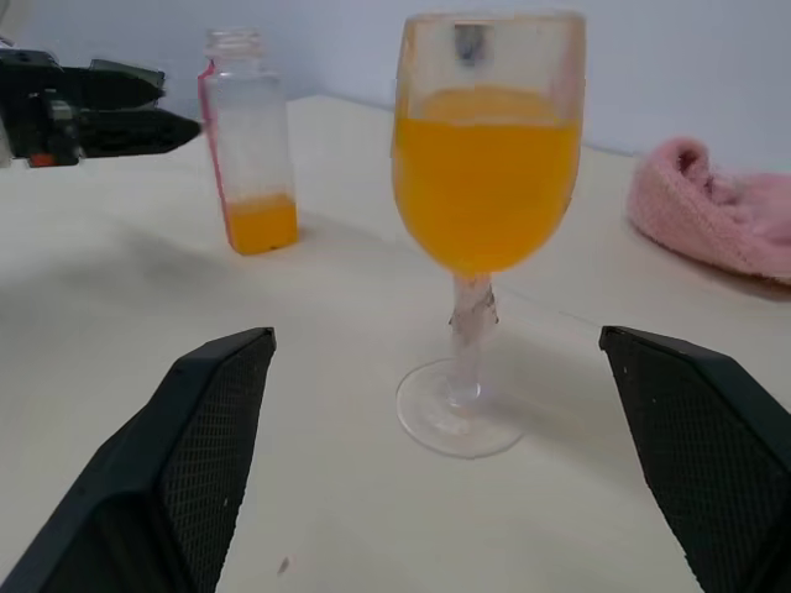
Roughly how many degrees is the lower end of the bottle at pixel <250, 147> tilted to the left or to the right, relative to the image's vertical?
right by 10°
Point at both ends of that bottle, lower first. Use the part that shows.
<268, 251> and <230, 29>
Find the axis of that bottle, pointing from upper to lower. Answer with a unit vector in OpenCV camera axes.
x=0.07, y=0.92, z=0.39
